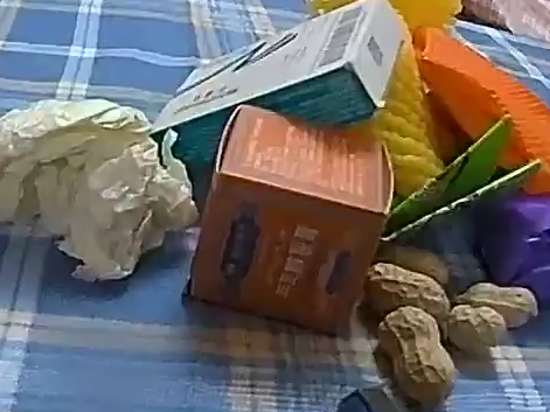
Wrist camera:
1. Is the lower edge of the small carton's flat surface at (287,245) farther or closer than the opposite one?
Farther.
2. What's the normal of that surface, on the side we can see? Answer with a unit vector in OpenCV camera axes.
(-0.07, 0.49, -0.87)
